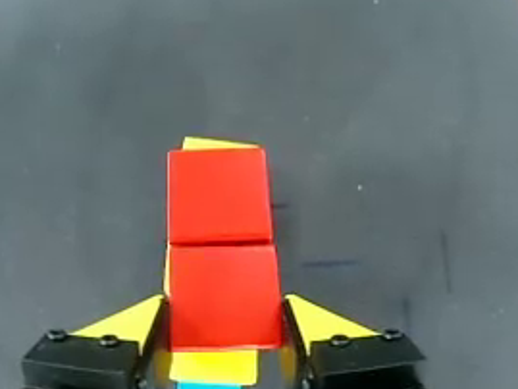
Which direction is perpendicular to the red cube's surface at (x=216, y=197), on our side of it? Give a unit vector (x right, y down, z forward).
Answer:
(0.06, -0.33, -0.94)
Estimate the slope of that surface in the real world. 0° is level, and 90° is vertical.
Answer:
1°
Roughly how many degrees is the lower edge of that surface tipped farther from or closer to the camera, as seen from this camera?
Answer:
19° closer to the camera
